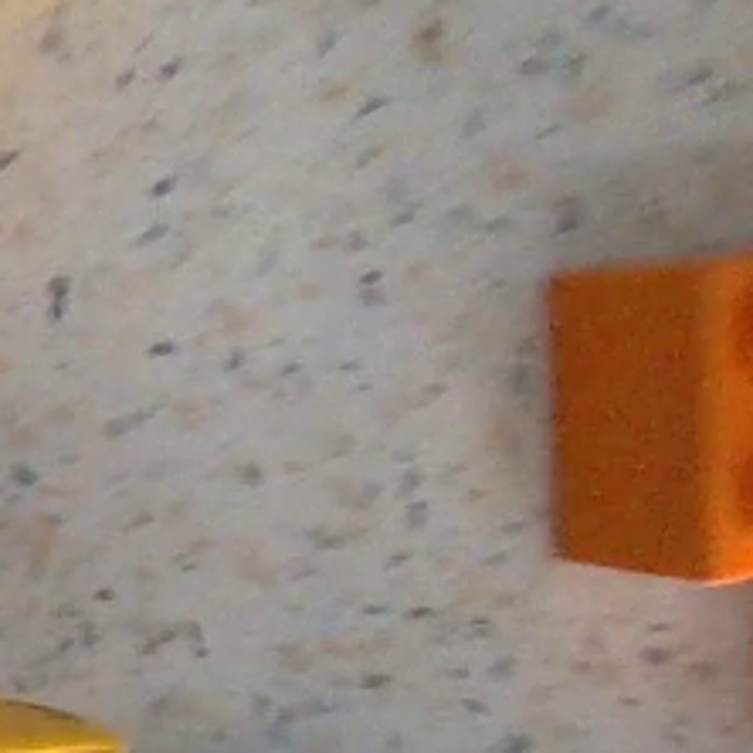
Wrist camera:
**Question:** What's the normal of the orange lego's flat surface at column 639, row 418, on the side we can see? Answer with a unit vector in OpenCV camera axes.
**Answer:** [-0.76, 0.12, -0.64]

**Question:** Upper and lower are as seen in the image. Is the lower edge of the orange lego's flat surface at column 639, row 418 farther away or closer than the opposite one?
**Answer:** farther away

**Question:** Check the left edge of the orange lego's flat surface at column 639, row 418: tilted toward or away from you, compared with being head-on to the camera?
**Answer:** away from me

